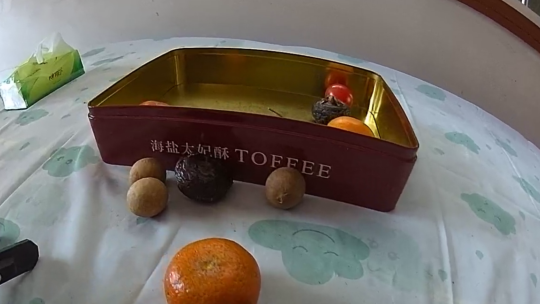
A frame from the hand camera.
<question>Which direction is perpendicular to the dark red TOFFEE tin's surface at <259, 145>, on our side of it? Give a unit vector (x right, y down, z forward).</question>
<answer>[-0.16, 0.49, -0.86]</answer>
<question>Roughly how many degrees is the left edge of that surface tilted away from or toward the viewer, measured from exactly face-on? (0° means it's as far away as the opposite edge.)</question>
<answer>Away by 12°</answer>
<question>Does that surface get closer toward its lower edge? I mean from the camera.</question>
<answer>No</answer>
